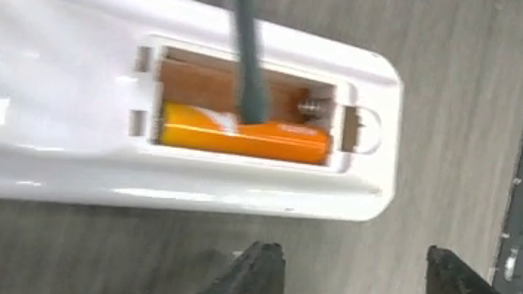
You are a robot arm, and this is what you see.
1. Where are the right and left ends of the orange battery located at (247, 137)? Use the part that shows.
(329, 149) and (160, 125)
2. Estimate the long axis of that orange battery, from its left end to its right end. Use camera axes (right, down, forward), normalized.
(0.85, 0.11, 0.51)
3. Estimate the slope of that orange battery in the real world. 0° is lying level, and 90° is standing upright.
3°
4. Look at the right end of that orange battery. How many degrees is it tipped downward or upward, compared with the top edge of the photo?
Downward by 8°
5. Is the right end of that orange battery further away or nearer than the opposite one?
Further away
